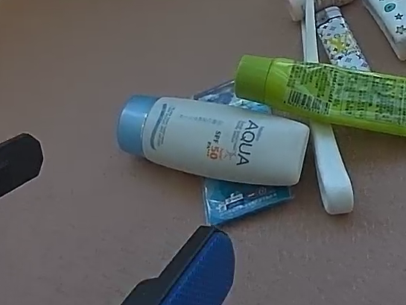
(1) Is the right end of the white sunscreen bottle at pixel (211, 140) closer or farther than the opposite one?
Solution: Closer
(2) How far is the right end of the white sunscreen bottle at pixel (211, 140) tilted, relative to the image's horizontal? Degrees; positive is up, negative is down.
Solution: -13
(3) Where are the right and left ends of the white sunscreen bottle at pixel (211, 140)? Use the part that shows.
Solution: (305, 161) and (118, 117)
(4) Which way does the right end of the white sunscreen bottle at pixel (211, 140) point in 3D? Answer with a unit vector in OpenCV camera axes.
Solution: x=0.81, y=0.19, z=-0.56
